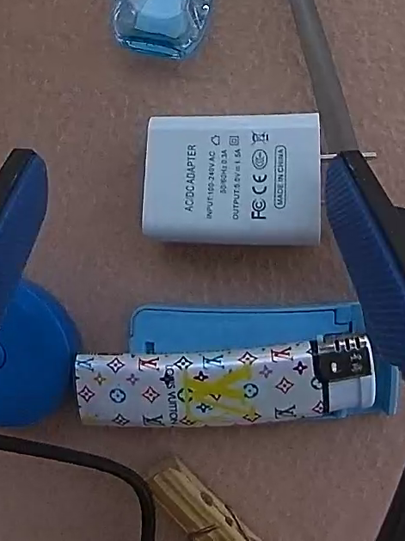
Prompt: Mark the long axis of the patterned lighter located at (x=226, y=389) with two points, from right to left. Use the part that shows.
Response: (x=373, y=363) and (x=76, y=397)

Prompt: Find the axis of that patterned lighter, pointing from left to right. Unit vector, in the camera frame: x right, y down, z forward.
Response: [0.99, -0.12, -0.07]

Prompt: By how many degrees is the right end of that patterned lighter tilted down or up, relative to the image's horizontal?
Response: Up by 7°.

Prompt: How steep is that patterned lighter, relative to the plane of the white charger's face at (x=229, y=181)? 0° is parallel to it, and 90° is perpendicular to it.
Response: 5°.

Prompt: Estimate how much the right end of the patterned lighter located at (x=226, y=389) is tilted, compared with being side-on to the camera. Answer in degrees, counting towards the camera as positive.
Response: 3

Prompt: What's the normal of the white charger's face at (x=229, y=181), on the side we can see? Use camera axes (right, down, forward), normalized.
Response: [-0.14, 0.05, -0.99]

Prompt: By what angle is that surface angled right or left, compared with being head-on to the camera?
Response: Left by 5°.

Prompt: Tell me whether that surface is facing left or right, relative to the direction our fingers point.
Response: Left.

